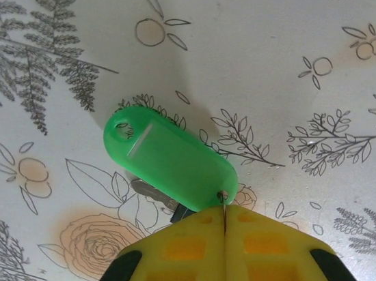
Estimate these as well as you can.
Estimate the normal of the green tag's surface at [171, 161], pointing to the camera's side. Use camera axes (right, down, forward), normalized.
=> x=-0.06, y=0.33, z=-0.94
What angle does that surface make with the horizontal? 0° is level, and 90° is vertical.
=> 8°.
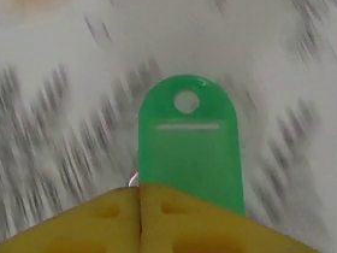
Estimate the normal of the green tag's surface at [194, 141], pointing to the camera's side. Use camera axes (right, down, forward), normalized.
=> x=0.09, y=-0.20, z=-0.98
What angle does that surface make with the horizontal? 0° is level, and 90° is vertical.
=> 5°.
